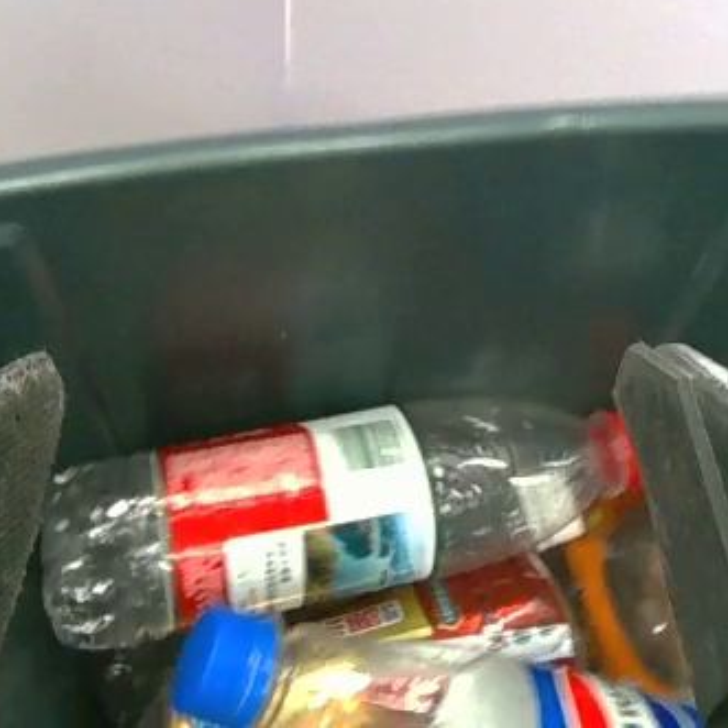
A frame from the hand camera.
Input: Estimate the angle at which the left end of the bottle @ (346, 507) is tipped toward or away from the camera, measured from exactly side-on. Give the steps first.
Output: Ends: left (40, 565); right (632, 451)
Axis, right to left (right, down, forward): x=-0.96, y=0.14, z=-0.23
Result: 12° toward
